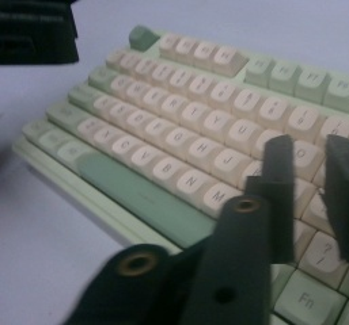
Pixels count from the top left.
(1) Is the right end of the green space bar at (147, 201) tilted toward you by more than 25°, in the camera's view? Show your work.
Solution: Ends: right (206, 239); left (80, 158)
Axis, left to right (right, down, forward): (0.63, 0.36, -0.69)
Result: Yes.
